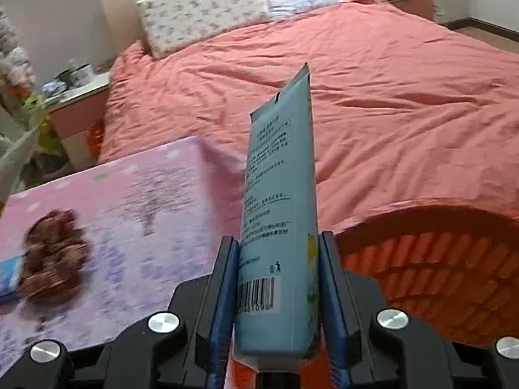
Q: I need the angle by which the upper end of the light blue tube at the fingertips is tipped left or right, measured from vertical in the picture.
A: Right by 2 degrees
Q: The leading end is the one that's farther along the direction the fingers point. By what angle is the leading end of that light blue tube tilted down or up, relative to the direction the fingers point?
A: Up by 37 degrees
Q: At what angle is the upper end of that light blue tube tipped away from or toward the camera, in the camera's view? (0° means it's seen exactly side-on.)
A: Away by 33 degrees
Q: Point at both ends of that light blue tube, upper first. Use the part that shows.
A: x=286, y=63 and x=274, y=372
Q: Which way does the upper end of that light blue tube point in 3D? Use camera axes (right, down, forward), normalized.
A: x=0.06, y=-0.85, z=0.52
